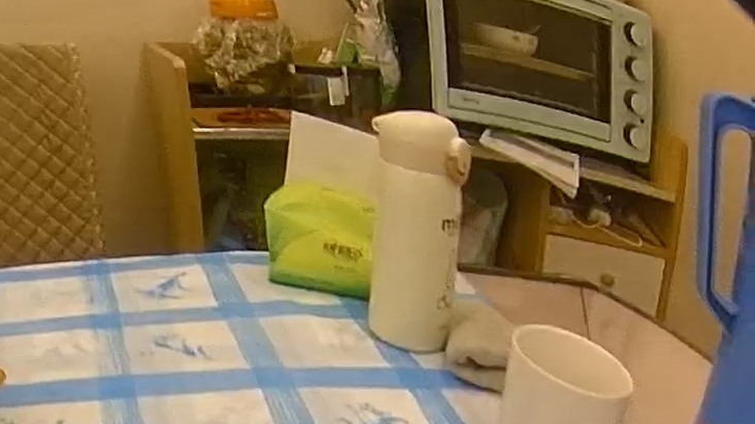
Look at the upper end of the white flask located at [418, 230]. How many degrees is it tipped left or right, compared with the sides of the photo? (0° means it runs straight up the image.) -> right by 3 deg
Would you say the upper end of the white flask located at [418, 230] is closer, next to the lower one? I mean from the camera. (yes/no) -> yes
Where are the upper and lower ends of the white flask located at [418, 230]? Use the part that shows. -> [421, 111] and [407, 350]
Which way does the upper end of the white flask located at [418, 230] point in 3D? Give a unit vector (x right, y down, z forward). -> [0.10, -0.96, -0.28]
